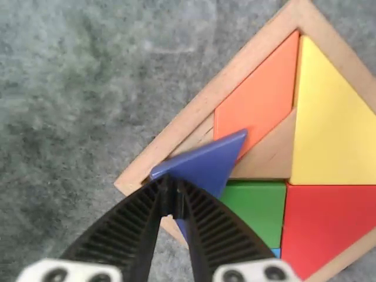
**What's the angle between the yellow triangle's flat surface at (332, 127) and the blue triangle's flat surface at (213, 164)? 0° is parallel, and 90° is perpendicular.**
10°.

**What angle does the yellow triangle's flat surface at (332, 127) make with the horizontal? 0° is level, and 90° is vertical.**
2°.

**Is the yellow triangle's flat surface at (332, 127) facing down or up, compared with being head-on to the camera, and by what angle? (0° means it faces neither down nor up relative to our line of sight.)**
Down by 13°.

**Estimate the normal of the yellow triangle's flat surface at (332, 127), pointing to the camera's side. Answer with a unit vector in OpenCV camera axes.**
x=-0.04, y=0.25, z=-0.97

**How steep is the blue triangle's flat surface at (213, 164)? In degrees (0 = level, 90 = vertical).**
10°.

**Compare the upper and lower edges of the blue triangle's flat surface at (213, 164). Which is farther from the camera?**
Lower.

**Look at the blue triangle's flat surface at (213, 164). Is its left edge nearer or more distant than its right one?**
Nearer.

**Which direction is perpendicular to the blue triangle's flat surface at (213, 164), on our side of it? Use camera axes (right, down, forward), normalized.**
x=0.08, y=0.14, z=-0.99

